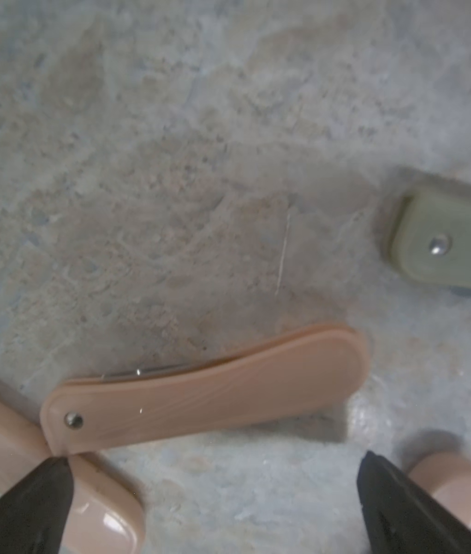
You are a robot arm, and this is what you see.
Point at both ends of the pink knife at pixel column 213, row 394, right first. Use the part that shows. column 373, row 359 and column 40, row 432
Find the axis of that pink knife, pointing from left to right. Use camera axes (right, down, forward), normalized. (0.97, -0.22, -0.01)
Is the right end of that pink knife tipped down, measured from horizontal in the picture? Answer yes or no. No.
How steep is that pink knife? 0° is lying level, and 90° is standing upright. 0 degrees.
